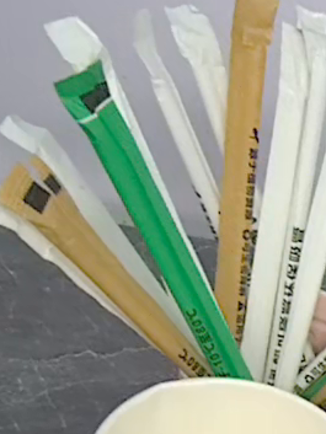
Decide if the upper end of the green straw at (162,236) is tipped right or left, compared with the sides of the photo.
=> left
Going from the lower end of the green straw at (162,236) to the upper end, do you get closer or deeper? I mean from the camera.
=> closer
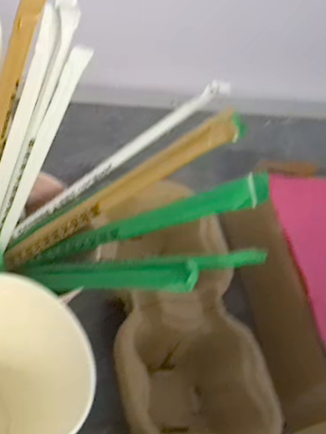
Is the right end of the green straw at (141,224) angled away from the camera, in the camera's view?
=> no
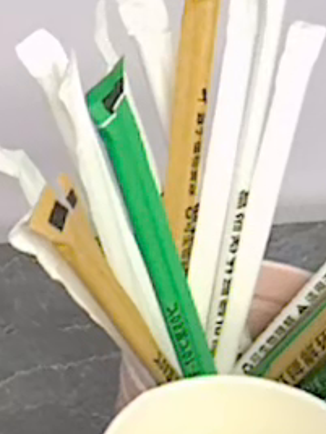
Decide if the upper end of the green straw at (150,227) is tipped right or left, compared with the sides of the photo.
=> left
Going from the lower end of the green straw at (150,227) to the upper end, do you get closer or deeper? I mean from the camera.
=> closer
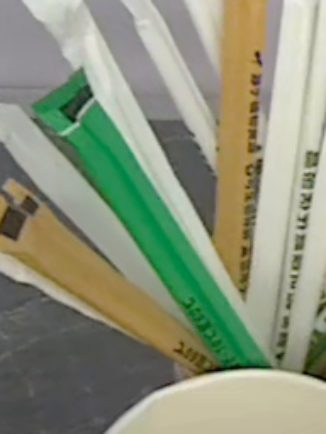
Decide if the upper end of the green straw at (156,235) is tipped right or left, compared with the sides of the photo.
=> left
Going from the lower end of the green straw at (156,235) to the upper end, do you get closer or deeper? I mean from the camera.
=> closer
